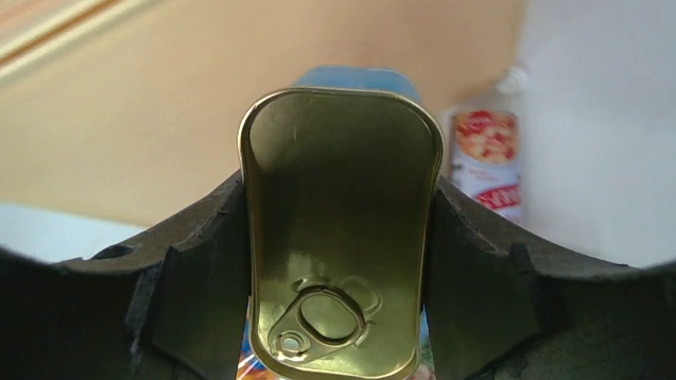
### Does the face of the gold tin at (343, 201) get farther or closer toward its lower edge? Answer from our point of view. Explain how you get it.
Normal (right, down, forward): (-0.09, 0.39, -0.92)
Result: Farther.

